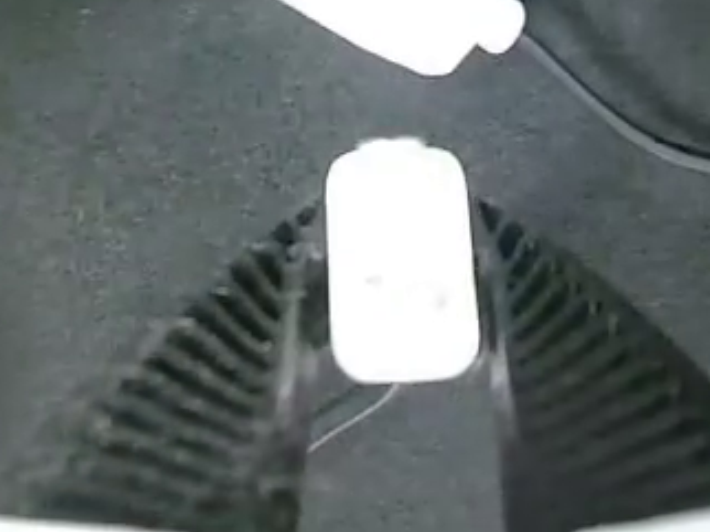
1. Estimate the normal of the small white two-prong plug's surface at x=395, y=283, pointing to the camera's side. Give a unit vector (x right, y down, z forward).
[-0.06, 0.02, -1.00]
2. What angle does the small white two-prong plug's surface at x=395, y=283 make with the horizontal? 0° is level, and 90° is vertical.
37 degrees
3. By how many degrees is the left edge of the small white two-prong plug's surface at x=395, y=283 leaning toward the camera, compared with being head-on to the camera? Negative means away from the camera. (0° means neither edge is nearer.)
-1
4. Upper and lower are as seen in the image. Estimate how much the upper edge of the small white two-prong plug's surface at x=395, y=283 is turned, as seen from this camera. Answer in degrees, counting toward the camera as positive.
2
